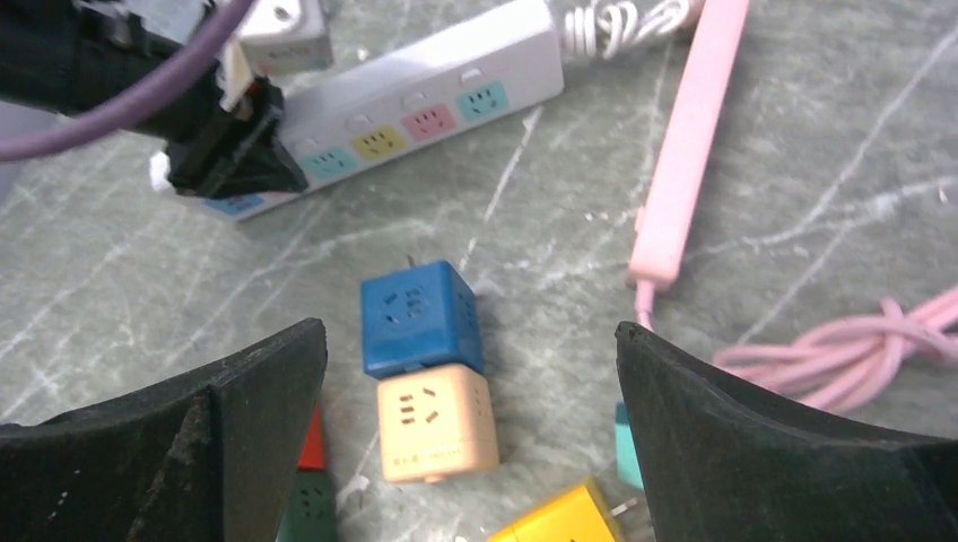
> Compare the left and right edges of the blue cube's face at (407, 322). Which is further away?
Left.
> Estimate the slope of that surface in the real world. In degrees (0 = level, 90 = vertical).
7°.
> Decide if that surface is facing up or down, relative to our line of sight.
Up.
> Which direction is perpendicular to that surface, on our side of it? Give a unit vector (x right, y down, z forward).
(-0.28, -0.39, -0.88)
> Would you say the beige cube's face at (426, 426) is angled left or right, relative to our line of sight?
Left.
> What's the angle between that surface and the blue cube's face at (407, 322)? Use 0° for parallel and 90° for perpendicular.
2°.
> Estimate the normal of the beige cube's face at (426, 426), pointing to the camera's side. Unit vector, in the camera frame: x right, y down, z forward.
(-0.28, -0.36, -0.89)
